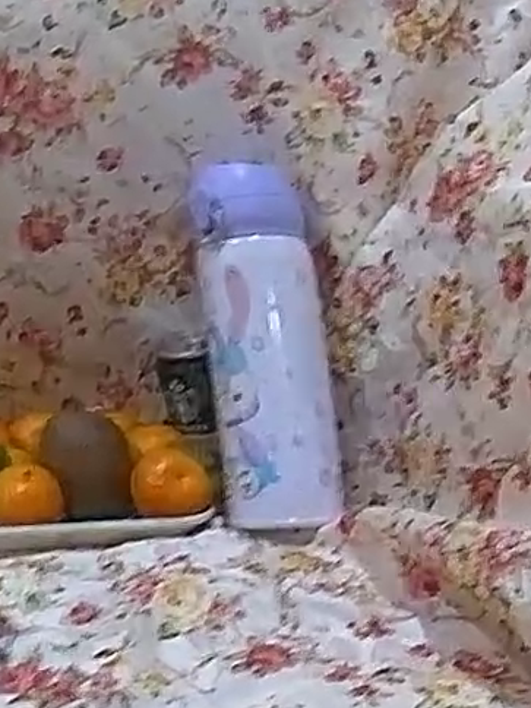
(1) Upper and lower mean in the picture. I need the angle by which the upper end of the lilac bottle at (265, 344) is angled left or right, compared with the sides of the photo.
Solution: 8 degrees left
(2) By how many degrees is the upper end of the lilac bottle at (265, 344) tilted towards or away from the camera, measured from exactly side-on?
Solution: 7 degrees away
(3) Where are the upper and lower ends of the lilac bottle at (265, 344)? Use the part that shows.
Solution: (234, 159) and (285, 532)
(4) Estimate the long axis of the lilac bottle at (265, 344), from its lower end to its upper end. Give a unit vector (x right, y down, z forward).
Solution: [-0.09, -0.99, 0.12]
